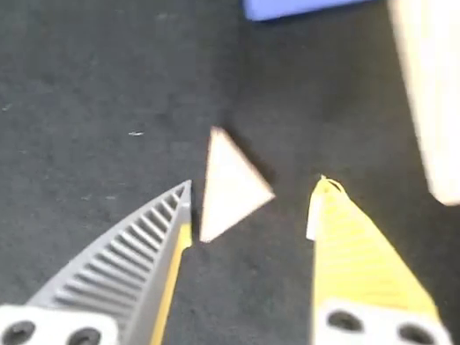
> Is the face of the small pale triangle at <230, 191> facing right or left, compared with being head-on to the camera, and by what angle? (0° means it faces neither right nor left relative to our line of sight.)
left by 2°
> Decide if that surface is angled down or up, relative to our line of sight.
down
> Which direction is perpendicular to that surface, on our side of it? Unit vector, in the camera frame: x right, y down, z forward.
(-0.03, 0.42, -0.91)
